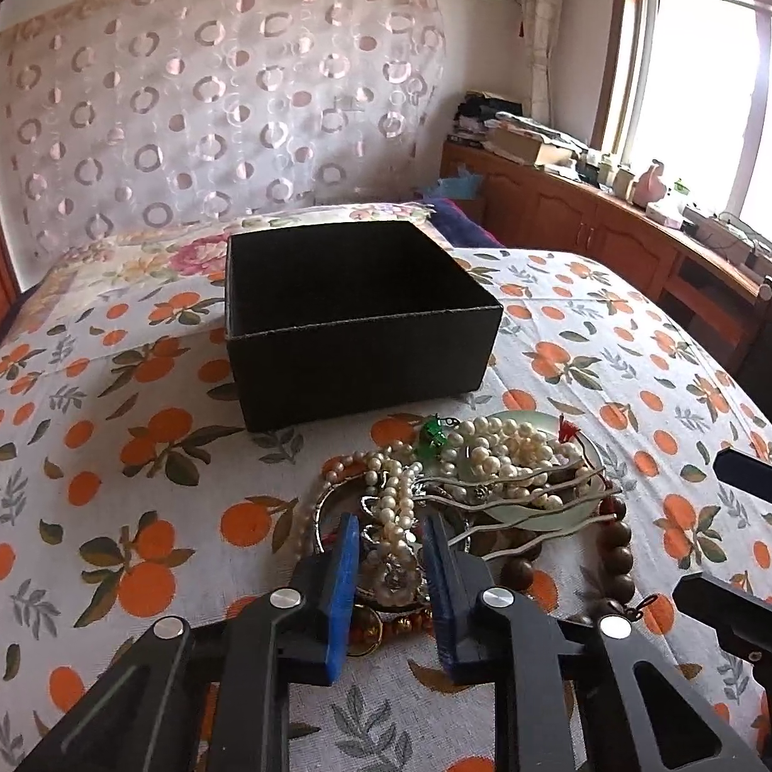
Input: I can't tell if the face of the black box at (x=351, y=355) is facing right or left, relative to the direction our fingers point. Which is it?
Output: Right
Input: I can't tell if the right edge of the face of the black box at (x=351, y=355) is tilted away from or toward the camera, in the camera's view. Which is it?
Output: Away from the camera
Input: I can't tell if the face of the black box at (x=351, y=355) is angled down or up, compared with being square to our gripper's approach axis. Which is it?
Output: Down
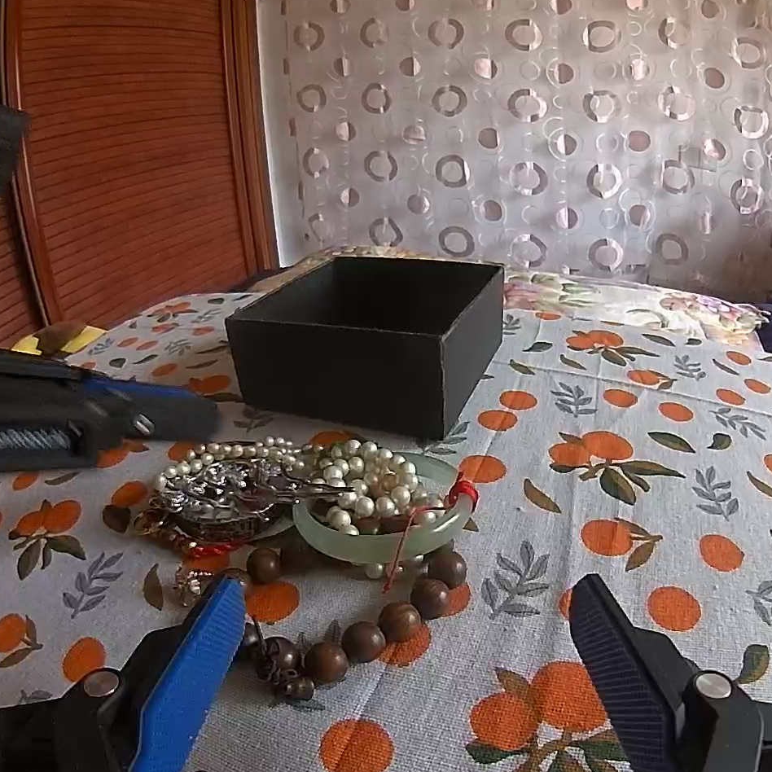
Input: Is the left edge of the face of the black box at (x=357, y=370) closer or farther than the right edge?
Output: Farther
